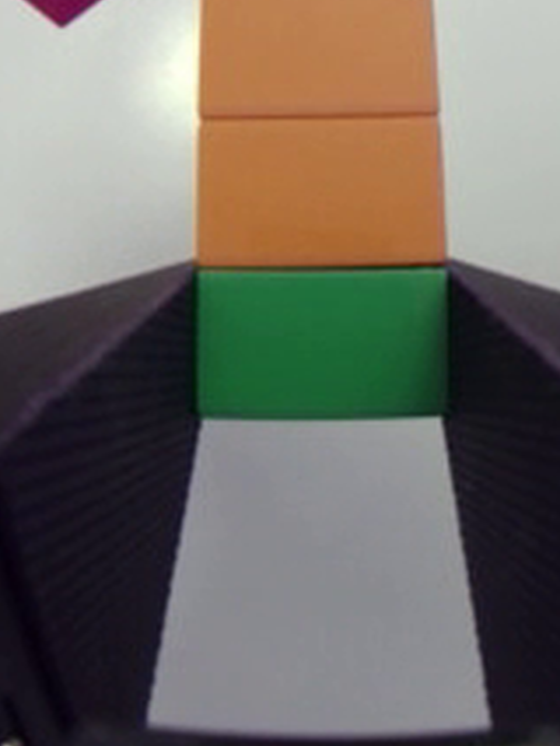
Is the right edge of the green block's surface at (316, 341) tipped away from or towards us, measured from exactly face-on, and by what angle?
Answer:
1° towards.
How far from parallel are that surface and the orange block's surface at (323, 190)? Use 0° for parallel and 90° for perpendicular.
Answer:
3°.
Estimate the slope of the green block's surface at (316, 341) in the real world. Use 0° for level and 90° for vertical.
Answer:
22°.
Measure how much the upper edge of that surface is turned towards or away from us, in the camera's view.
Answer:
6° towards.
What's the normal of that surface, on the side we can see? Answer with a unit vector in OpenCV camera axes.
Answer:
(-0.07, 0.15, -0.99)
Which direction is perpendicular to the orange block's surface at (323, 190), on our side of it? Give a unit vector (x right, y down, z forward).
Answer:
(-0.06, 0.10, -0.99)
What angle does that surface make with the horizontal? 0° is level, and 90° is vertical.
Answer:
20°.
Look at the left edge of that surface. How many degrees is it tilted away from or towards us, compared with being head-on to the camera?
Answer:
0°.
